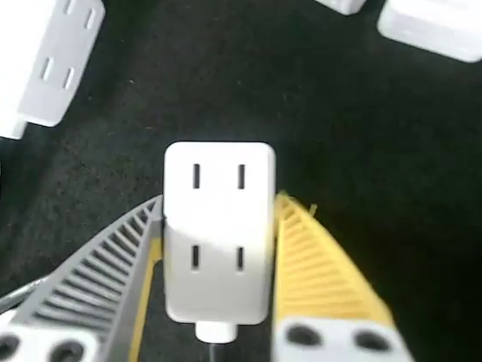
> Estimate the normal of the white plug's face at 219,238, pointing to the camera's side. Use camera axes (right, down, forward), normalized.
[-0.05, 0.09, -0.99]
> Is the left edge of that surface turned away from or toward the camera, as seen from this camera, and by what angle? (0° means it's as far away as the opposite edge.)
6 deg away from the camera
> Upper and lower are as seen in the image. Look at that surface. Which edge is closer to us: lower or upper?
the upper edge
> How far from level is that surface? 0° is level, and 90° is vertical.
8 deg
